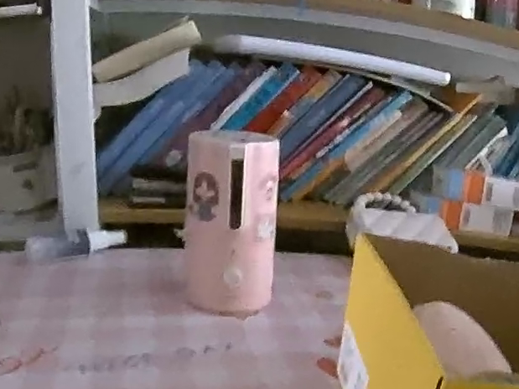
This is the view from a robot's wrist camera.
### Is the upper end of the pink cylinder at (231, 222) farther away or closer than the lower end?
closer

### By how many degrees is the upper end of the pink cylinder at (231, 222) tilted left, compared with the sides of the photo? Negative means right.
-1

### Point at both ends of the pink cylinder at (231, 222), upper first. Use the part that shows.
(233, 131) and (228, 314)

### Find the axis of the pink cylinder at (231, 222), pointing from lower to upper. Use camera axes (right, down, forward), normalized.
[0.05, -0.98, -0.22]

